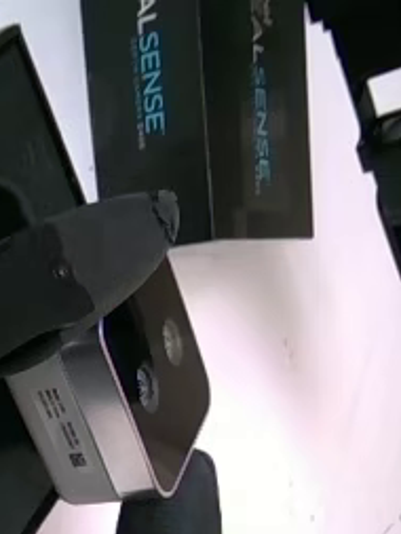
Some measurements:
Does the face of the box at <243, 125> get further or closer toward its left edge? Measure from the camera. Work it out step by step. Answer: Normal (right, down, forward): x=0.88, y=-0.07, z=-0.47
Result: closer
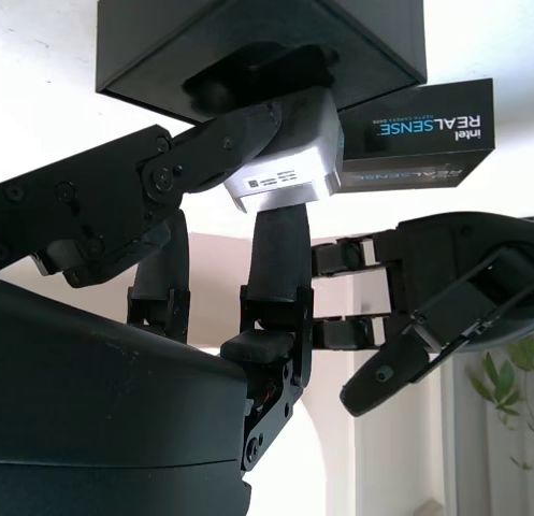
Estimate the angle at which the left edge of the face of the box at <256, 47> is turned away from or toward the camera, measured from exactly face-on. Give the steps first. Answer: Normal (right, down, forward): x=0.02, y=1.00, z=-0.09
Result: toward by 4°
